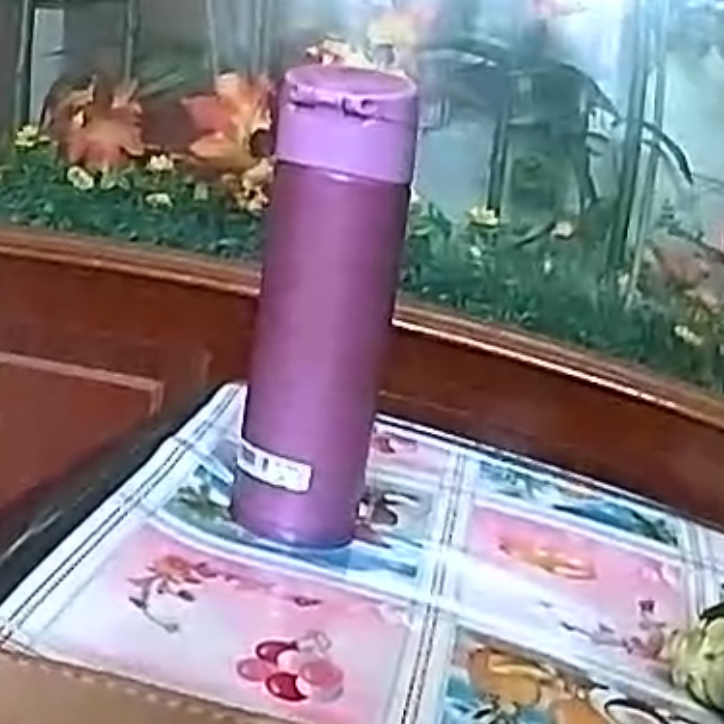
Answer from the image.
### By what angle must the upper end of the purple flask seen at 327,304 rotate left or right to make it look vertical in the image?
turn it 7 degrees left

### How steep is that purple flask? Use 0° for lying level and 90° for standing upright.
88 degrees

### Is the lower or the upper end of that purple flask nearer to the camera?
upper

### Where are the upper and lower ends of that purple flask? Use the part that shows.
351,64 and 290,544

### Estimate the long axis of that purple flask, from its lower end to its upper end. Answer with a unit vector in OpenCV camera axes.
[0.18, -0.97, -0.19]

